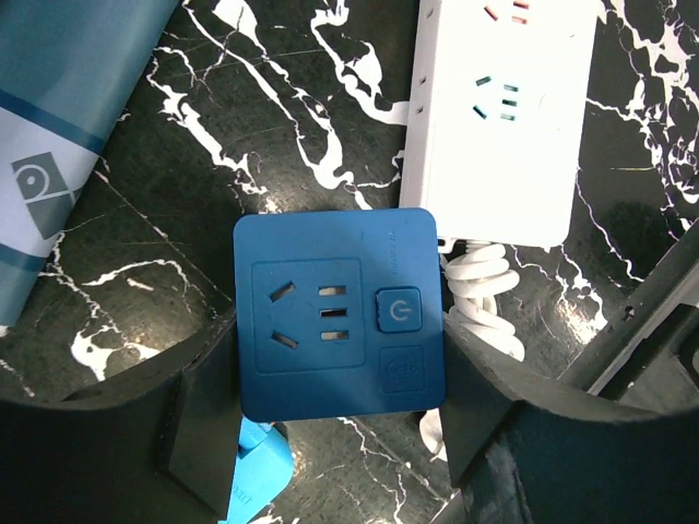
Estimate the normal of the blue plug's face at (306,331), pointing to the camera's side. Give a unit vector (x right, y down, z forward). (0.06, -0.06, -1.00)
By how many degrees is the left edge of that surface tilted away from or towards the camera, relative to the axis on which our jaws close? 3 degrees towards the camera
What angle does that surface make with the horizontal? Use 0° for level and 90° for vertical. 15 degrees
